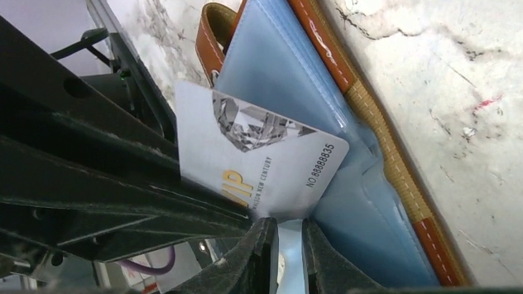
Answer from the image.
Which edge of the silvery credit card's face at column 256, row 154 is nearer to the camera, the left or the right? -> Right
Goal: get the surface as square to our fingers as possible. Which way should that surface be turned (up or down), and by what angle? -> Turn it up by 2 degrees
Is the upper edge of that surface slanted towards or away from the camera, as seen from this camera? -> Towards
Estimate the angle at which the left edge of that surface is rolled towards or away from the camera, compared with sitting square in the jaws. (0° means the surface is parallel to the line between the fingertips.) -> Away by 13 degrees
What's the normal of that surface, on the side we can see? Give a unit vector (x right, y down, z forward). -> x=-0.29, y=0.71, z=-0.64
